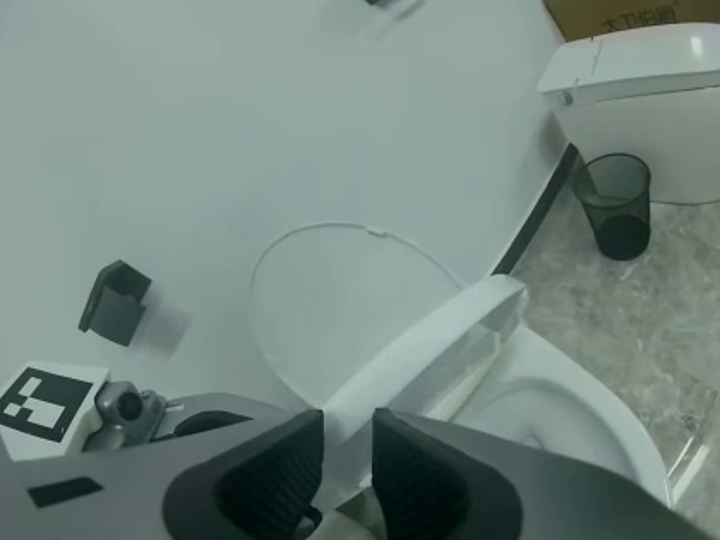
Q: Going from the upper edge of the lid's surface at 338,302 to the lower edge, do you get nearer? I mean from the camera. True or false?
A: False.
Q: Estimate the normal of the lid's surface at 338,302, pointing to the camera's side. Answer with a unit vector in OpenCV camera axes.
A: [0.15, 0.14, -0.98]
